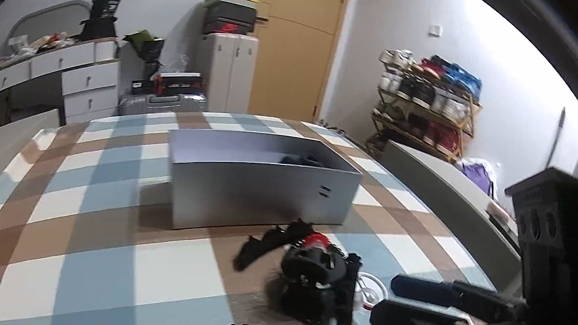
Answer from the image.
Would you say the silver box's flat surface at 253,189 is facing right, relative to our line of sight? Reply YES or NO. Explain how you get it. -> Normal (right, down, forward): x=0.36, y=0.39, z=-0.85
Result: YES
